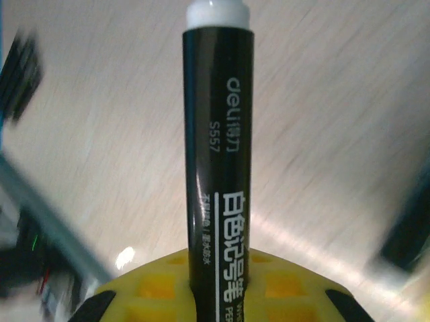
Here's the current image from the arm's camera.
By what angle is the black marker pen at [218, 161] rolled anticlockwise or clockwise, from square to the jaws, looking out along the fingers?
clockwise by 1 deg
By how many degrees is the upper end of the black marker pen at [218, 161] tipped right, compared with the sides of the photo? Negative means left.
0
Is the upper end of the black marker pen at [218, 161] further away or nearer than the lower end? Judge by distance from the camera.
nearer
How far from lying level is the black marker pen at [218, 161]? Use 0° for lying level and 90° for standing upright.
4 deg
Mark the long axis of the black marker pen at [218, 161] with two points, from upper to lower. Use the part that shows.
[219, 0] and [217, 321]
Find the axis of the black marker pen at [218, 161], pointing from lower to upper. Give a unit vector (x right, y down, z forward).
x=0.00, y=-0.98, z=-0.20
